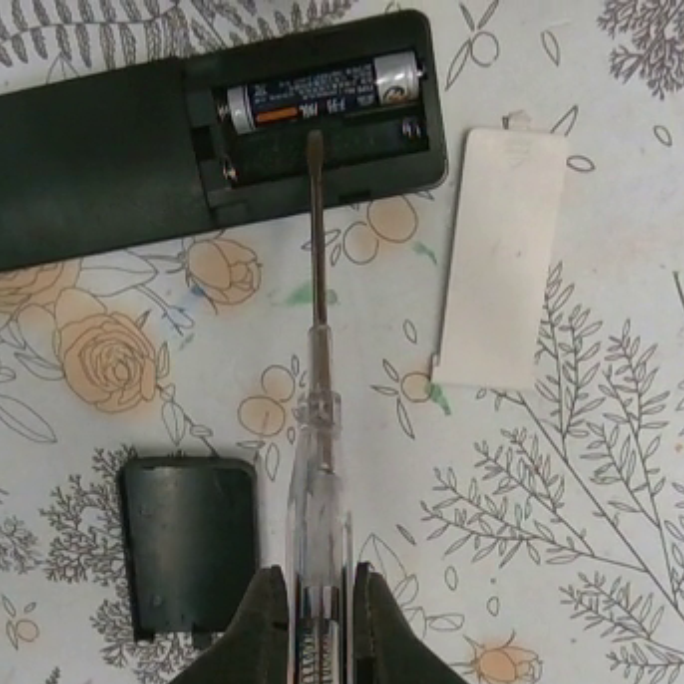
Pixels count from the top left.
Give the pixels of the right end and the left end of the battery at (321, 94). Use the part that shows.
(422, 73) and (222, 114)

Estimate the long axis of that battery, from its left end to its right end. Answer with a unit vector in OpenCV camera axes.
(0.98, -0.17, -0.05)

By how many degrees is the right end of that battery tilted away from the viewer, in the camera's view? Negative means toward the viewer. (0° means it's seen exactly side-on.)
-1

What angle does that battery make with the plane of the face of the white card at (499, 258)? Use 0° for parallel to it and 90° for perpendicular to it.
2 degrees

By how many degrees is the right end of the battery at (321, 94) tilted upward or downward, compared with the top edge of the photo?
12 degrees up

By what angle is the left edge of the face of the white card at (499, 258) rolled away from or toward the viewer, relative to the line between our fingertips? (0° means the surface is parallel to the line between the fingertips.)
3 degrees away

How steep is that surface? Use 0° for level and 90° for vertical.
0 degrees

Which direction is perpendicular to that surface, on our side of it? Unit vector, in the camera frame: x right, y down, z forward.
(-0.04, 0.20, -0.98)

